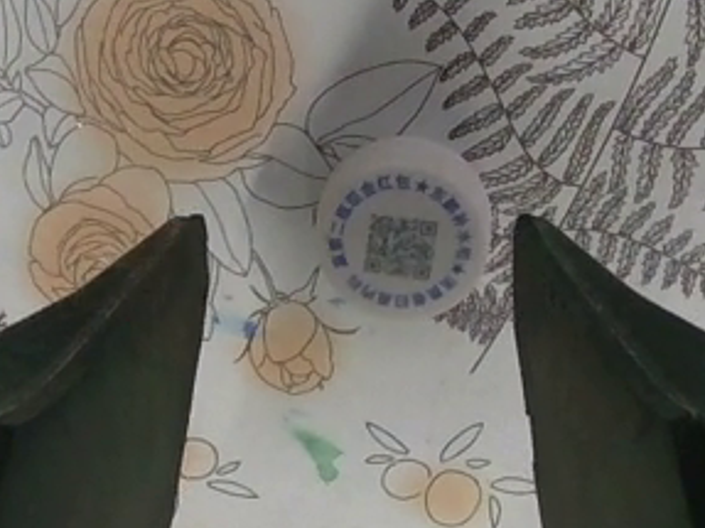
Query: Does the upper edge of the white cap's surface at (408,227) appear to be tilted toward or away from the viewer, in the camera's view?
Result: toward the viewer
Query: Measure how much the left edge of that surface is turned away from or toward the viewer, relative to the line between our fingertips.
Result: away from the viewer by 3°
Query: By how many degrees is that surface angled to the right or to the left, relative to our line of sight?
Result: to the left by 2°
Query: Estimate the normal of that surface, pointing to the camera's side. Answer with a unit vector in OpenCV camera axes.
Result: [-0.08, 0.41, -0.91]
